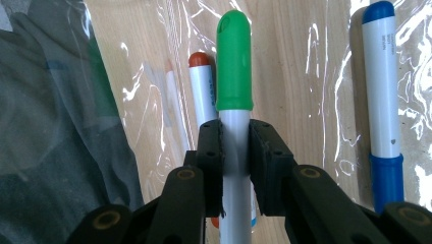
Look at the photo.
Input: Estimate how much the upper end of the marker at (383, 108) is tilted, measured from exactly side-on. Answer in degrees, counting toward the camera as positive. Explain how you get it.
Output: Ends: upper (378, 2); lower (389, 214)
Axis, lower to upper (right, down, forward): [-0.18, -0.97, -0.17]
Result: 13
